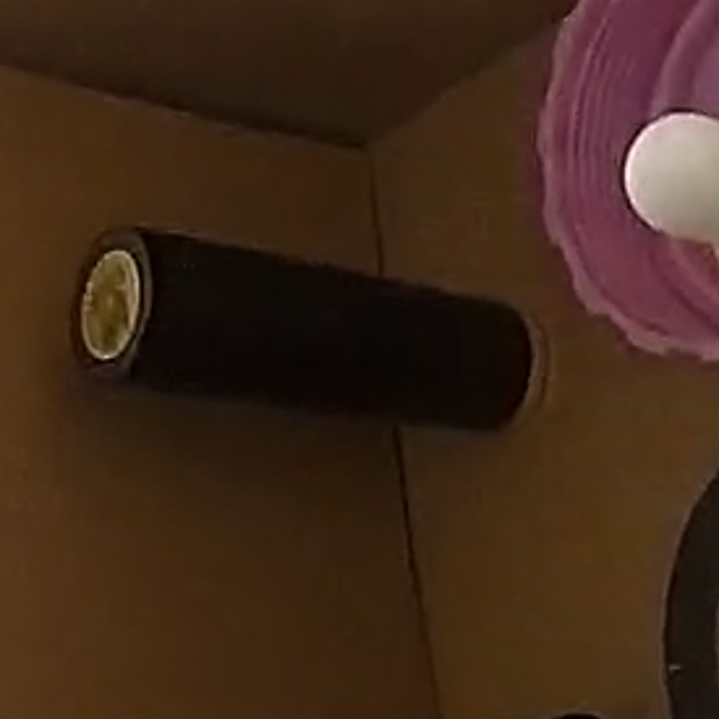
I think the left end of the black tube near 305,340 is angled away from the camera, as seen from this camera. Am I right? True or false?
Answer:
False
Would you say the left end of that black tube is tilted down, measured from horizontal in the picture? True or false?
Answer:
False
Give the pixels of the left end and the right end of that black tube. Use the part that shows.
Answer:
74,293 and 538,386
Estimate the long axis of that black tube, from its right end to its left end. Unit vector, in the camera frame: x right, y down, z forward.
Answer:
(-0.77, -0.15, -0.62)
